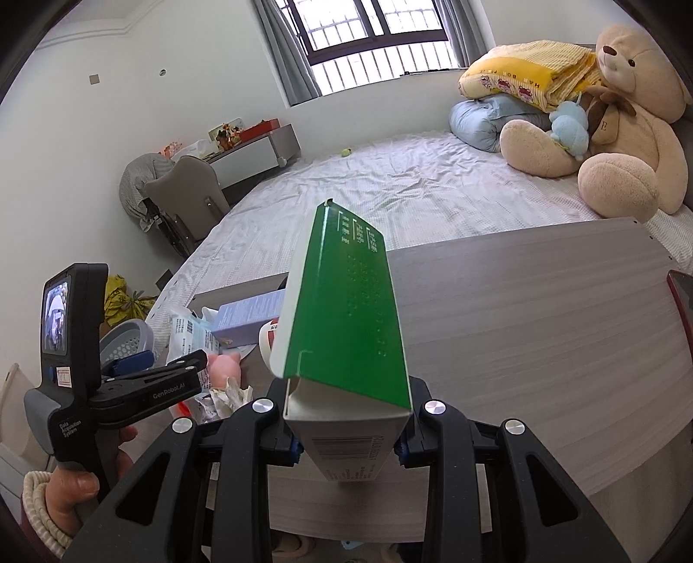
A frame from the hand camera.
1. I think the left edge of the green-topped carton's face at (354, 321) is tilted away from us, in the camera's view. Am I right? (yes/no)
no
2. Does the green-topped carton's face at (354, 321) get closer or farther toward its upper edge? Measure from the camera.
farther
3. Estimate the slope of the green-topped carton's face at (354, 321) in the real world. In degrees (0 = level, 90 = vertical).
44 deg
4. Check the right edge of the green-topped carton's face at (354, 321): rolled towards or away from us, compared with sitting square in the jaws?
away from us
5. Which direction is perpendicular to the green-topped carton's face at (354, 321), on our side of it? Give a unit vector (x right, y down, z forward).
x=0.44, y=-0.61, z=-0.66
